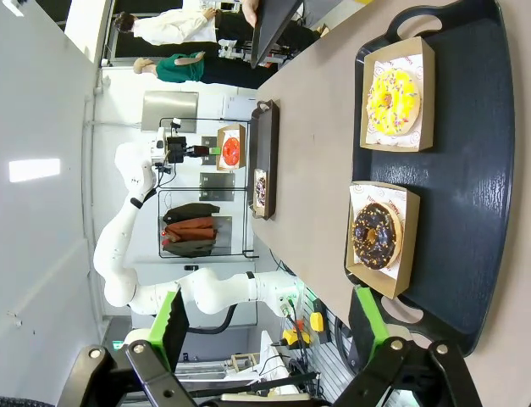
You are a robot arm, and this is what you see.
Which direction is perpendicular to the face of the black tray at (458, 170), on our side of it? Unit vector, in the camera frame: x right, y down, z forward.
x=-0.96, y=0.00, z=-0.28
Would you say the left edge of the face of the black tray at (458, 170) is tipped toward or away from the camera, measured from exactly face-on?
away
